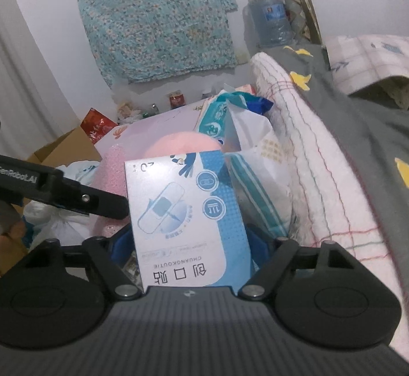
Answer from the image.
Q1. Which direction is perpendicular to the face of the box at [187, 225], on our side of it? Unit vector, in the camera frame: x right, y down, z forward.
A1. [0.18, -0.37, -0.91]

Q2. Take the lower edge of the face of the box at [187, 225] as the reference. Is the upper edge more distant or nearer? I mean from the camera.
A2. More distant

